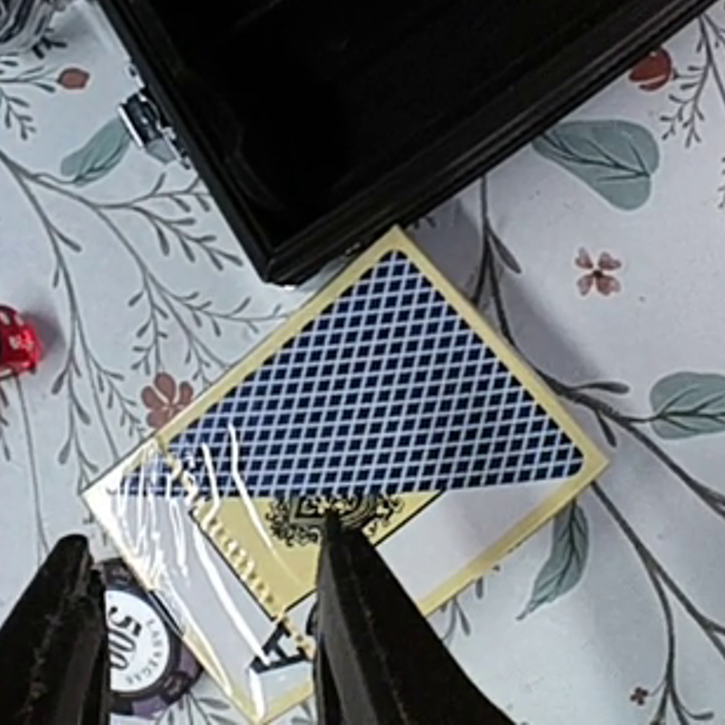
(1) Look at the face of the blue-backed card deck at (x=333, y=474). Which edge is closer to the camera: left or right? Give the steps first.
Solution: Normal (right, down, forward): [-0.15, -0.03, -0.99]
Result: The right edge
